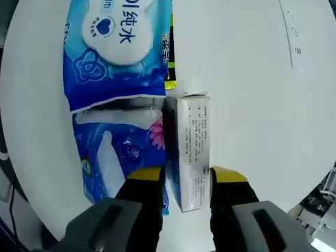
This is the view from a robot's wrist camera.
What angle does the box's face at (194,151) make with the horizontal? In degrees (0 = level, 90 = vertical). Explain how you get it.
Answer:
Normal (right, down, forward): [0.15, 0.23, -0.96]
Up: [0.14, 0.23, -0.96]
Result: 0 degrees.
